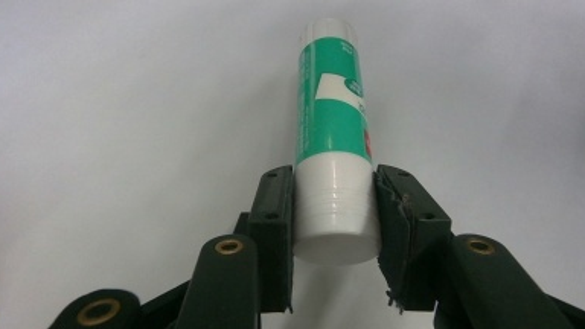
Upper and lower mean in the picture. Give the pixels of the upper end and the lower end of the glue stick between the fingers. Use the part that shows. (x=324, y=19) and (x=339, y=264)
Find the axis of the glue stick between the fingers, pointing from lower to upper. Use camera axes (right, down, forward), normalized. [0.02, -0.82, 0.58]
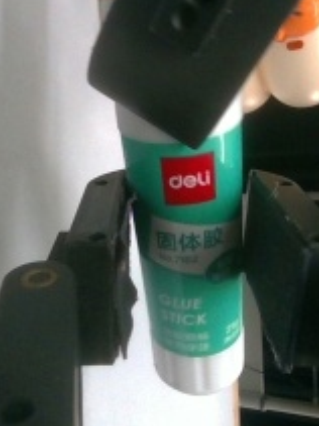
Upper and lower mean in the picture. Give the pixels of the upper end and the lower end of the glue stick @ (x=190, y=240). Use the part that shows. (x=177, y=99) and (x=204, y=393)
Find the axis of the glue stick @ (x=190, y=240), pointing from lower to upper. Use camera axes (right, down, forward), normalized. [-0.11, -0.88, -0.45]
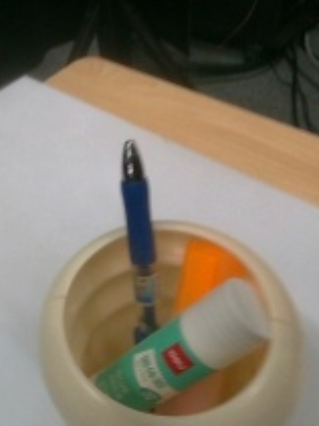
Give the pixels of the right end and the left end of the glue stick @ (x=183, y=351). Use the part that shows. (x=262, y=303) and (x=103, y=399)
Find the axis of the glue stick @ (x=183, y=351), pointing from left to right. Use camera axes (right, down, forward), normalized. [0.72, -0.60, -0.35]
